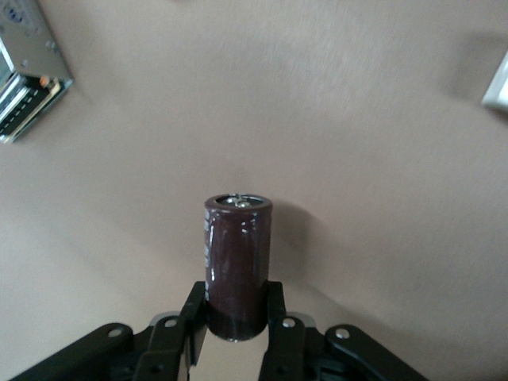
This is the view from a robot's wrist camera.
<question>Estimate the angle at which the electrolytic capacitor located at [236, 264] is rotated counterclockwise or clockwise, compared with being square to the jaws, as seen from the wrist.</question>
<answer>4° CW</answer>
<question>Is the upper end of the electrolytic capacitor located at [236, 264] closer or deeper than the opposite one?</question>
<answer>Closer</answer>
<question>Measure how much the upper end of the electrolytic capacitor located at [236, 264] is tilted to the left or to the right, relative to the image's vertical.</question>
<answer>2° right</answer>
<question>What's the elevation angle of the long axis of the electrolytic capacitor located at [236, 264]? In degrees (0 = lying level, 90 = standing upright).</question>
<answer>2°</answer>
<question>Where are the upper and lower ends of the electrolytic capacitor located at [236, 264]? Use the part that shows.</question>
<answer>[239, 194] and [234, 340]</answer>
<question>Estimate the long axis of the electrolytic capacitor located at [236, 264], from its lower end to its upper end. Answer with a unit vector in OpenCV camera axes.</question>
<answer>[0.05, -0.98, -0.18]</answer>
